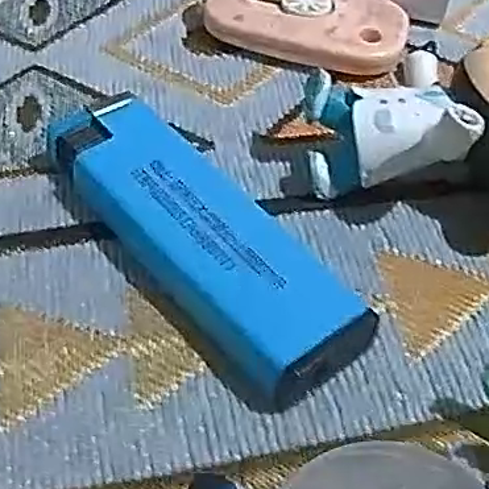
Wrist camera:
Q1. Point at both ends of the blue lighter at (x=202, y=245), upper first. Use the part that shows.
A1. (x=72, y=107) and (x=334, y=382)

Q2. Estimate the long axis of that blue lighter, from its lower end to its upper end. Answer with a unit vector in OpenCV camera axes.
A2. [-0.62, -0.62, 0.48]

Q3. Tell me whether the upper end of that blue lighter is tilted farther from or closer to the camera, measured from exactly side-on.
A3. Farther from the camera.

